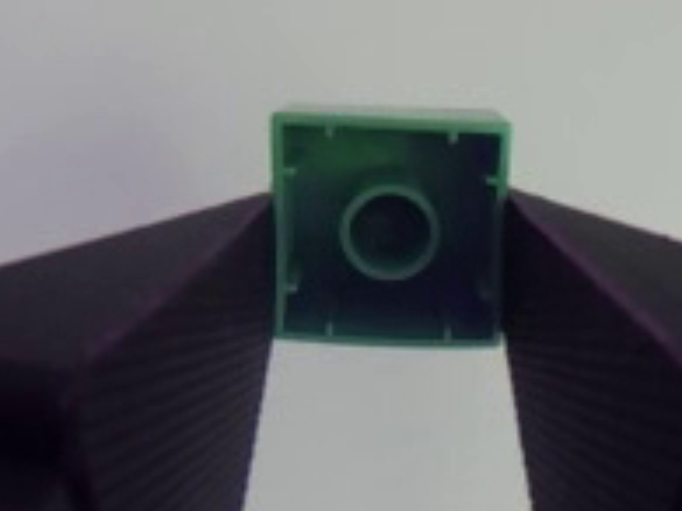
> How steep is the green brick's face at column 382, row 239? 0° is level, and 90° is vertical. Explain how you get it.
Normal (right, down, forward): (-0.11, 0.27, -0.96)
Up: (-0.07, -0.01, -1.00)
Result: 16 deg
